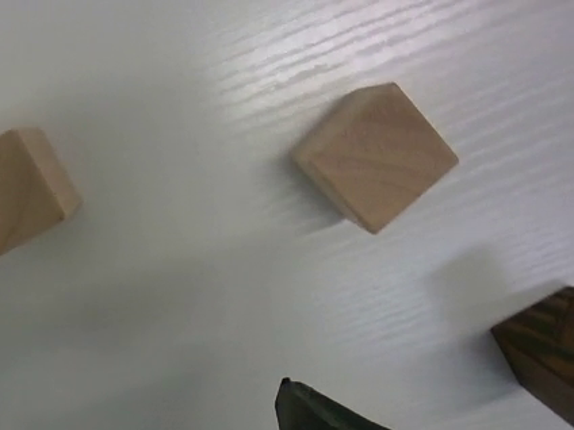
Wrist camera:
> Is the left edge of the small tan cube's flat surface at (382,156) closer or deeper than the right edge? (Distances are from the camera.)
Closer.
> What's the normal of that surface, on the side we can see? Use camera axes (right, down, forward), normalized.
[0.15, 0.14, -0.98]
